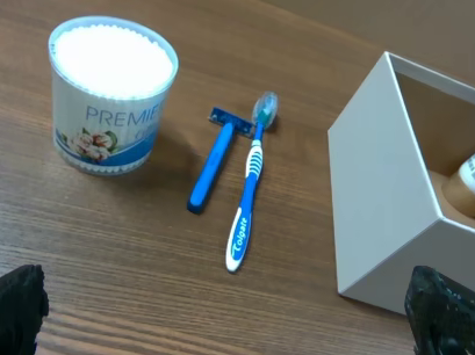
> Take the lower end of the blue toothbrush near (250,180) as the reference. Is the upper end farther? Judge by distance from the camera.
Yes
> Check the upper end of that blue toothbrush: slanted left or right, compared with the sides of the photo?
Right
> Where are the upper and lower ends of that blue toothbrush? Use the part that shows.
(267,91) and (233,272)
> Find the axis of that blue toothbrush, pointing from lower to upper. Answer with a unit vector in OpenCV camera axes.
(0.16, -0.73, 0.66)
